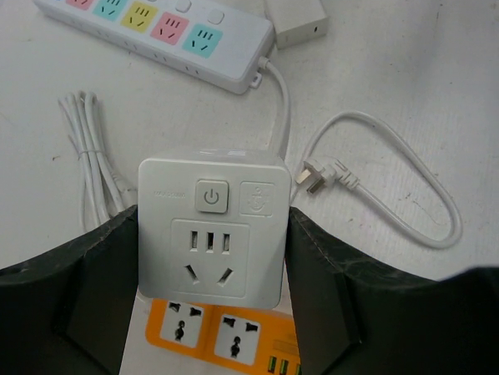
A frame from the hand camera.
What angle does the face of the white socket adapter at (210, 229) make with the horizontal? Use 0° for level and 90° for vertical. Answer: 21°
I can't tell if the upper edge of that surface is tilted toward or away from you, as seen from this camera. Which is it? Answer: toward me
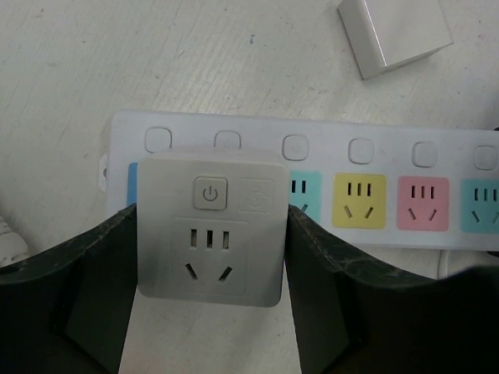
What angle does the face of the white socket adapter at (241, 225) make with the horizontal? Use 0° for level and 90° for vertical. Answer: 7°
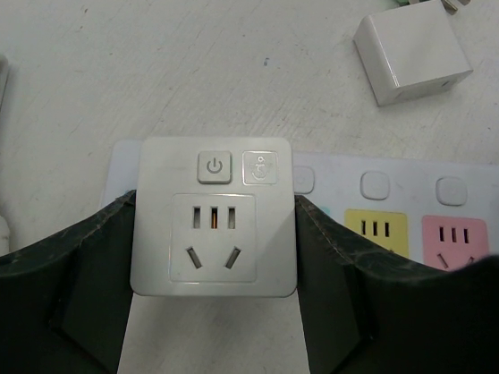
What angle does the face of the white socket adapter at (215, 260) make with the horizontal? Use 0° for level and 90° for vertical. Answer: 2°
